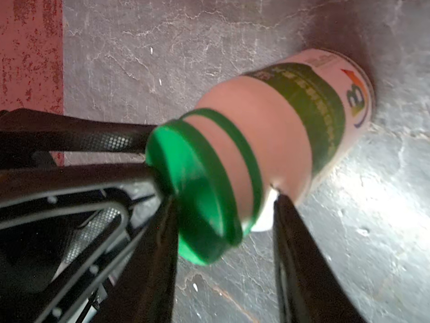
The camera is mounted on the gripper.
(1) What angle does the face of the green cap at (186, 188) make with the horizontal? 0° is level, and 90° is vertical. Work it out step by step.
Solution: Normal (right, down, forward): [-0.71, 0.24, -0.66]
Up: [-0.72, 0.35, -0.60]
Result: 7°.
